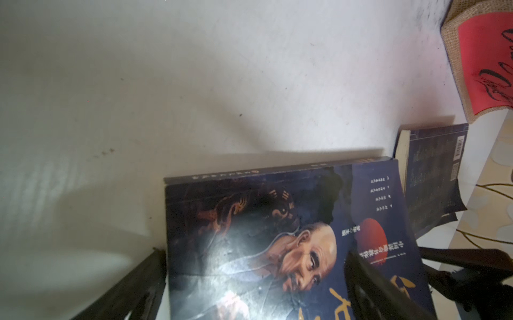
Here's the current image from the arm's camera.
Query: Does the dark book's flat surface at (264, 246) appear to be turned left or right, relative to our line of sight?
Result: right
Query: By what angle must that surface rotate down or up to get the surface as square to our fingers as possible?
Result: turn it 23 degrees down
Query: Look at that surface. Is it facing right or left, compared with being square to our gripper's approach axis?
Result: right
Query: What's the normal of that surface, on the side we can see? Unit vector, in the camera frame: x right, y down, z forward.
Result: [0.42, 0.06, -0.90]
